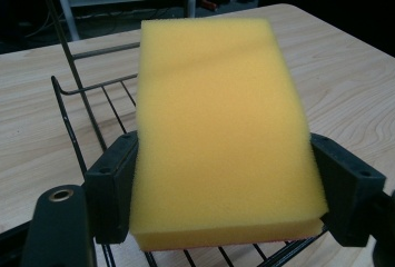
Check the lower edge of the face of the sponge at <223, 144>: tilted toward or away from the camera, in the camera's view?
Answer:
Toward.
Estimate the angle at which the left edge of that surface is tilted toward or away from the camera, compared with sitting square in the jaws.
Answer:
1° away.
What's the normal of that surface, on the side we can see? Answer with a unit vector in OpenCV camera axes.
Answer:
[-0.01, -0.49, -0.87]
